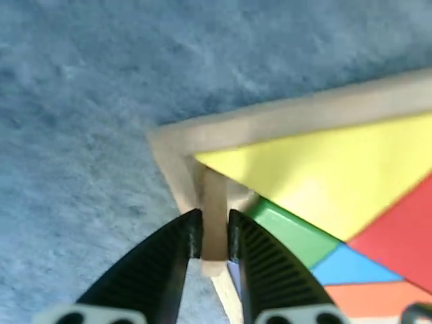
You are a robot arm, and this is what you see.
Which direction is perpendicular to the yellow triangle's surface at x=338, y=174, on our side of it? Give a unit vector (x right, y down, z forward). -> x=-0.16, y=0.52, z=-0.84
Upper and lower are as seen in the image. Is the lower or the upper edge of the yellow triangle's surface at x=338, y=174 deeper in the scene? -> lower
